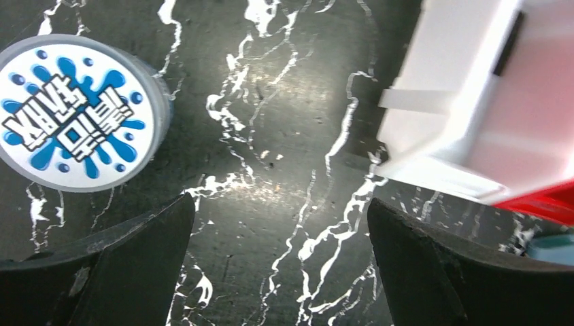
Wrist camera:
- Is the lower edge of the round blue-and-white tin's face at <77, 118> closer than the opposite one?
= No.
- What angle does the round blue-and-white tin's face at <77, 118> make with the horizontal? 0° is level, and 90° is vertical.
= 1 degree.
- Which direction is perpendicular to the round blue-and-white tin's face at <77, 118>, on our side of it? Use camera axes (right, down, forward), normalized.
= (0.27, 0.26, -0.93)
